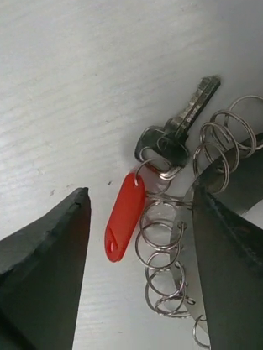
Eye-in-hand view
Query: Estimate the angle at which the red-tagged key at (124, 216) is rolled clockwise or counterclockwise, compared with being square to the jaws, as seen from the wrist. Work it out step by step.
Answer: Ends: upper (140, 174); lower (108, 260)
Axis, lower to upper (right, down, forward): (0.33, -0.90, -0.30)
Fingers: (0.02, -0.81, 0.59)
Result: 24 degrees CW.
